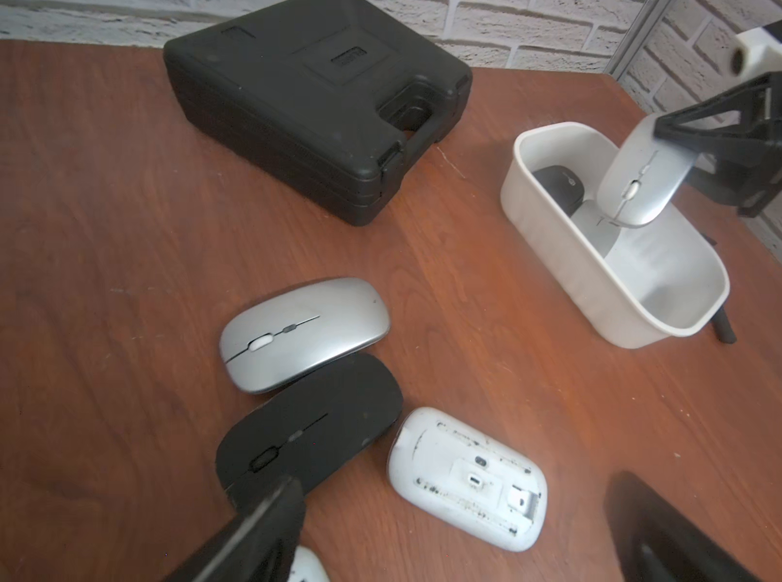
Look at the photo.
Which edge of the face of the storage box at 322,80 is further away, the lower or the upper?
Upper
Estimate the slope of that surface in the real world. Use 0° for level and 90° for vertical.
1 deg
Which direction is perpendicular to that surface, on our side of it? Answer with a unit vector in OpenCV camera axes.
(0.13, -0.48, -0.86)
